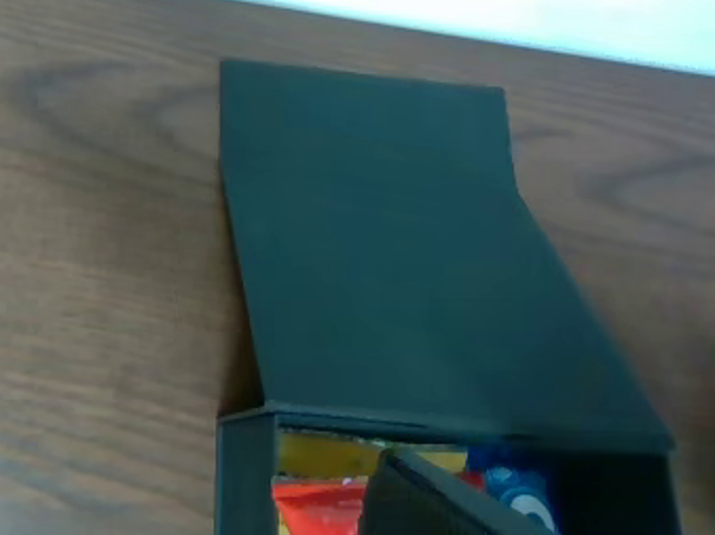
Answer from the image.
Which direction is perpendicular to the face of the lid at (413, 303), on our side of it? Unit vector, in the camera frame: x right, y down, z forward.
x=0.38, y=-0.65, z=-0.66
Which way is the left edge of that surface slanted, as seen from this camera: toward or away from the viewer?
Toward the viewer.
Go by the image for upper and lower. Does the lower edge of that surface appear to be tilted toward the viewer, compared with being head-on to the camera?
Yes.
